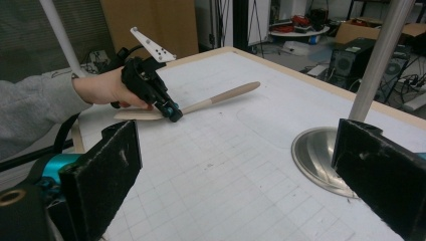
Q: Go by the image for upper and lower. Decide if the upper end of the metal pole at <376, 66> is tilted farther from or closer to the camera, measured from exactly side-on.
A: Closer to the camera
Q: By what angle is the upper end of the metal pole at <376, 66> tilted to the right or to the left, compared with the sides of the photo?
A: 22° to the right
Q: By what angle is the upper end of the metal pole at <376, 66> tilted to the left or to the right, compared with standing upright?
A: 1° to the right
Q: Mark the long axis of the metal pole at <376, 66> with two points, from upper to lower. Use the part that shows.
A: <403, 0> and <355, 120>
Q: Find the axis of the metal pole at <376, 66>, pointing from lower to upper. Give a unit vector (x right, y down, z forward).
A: [-0.04, -0.83, -0.56]
